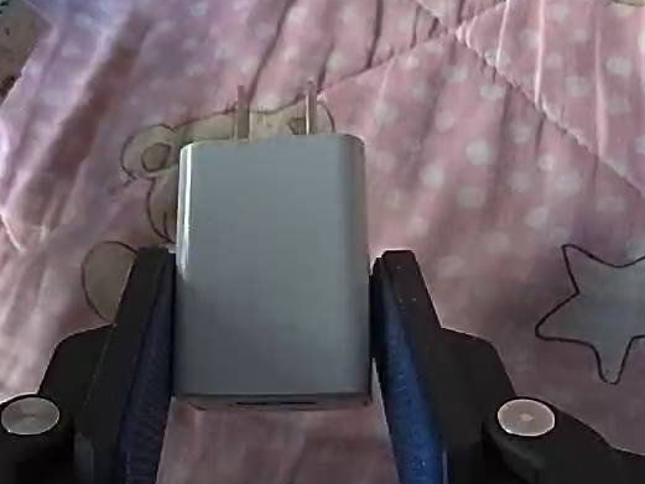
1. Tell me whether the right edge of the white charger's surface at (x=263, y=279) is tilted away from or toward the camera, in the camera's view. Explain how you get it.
Normal (right, down, forward): [-0.07, -0.26, -0.96]
Result: toward the camera
